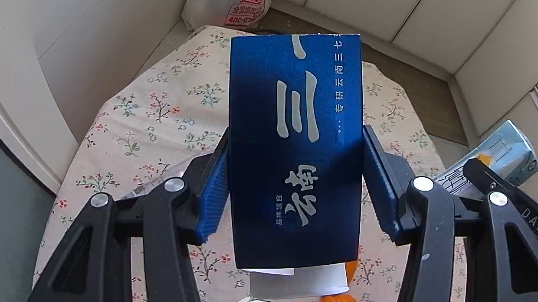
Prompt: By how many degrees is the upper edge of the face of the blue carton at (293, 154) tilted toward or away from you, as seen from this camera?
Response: 7 degrees toward me

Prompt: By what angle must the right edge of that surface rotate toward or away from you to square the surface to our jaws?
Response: Turn it 3 degrees toward me

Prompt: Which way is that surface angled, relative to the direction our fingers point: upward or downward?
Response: Upward

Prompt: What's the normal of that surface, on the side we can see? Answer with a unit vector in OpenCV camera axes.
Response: x=-0.05, y=0.11, z=-0.99

